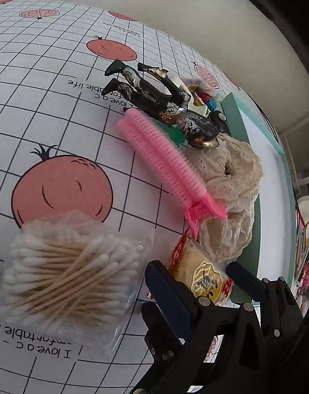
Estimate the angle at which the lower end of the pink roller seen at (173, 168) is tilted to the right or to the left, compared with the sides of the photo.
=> 38° right
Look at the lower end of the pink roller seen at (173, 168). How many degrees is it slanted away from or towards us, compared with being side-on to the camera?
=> 5° towards
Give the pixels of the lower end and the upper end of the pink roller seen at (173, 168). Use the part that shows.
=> (213, 230) and (123, 114)
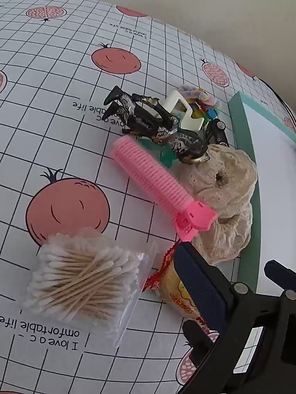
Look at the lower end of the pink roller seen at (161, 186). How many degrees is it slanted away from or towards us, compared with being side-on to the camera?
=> 7° towards
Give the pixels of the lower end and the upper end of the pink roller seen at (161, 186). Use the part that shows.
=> (204, 233) and (115, 141)
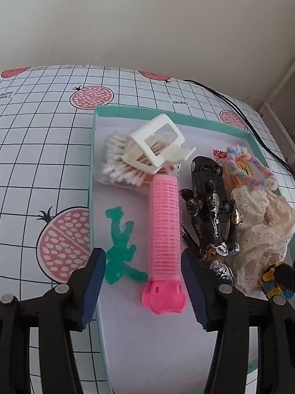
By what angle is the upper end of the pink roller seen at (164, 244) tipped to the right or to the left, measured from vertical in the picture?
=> 0°
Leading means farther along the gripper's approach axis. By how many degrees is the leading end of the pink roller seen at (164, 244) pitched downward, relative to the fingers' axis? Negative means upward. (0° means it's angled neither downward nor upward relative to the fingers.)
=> -54
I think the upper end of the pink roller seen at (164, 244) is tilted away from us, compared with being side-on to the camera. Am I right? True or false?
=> true
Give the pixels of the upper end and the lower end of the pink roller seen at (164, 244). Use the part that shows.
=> (163, 174) and (164, 314)
